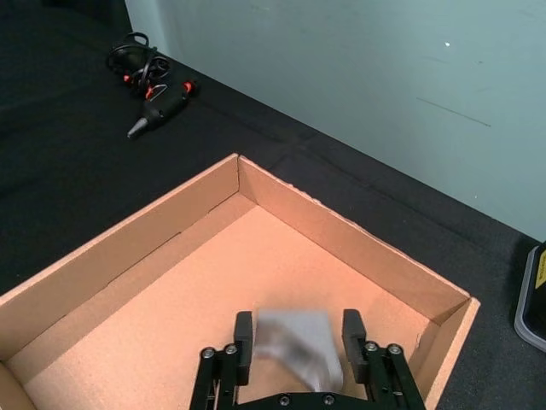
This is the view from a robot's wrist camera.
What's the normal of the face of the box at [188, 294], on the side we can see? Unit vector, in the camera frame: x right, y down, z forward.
(0.07, -0.69, -0.72)

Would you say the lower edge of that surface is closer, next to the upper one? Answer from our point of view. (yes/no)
yes

